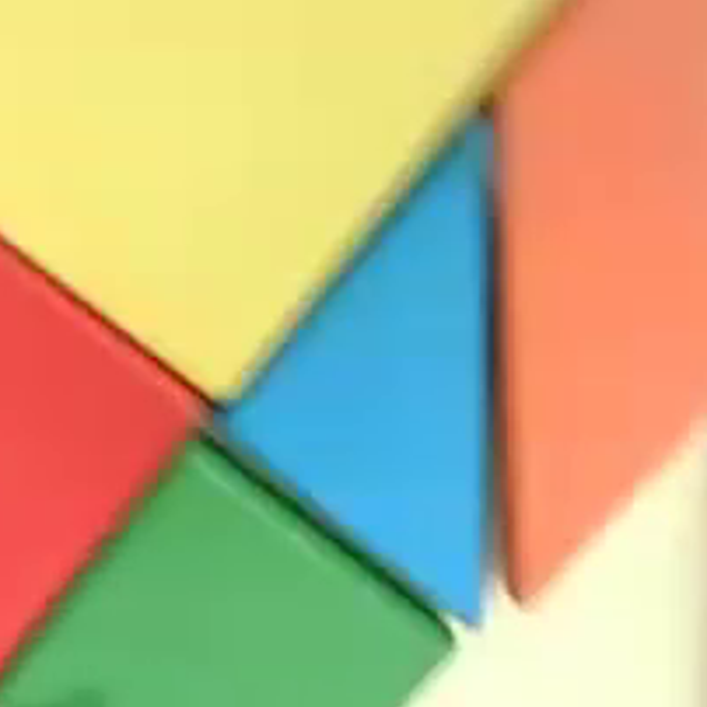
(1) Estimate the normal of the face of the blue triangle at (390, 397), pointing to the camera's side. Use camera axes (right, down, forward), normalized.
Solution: [0.12, 0.17, -0.98]
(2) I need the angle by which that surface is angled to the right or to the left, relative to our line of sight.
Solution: To the right by 8 degrees
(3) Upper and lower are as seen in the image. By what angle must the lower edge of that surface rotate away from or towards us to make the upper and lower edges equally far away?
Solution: Turn it towards us by 11 degrees
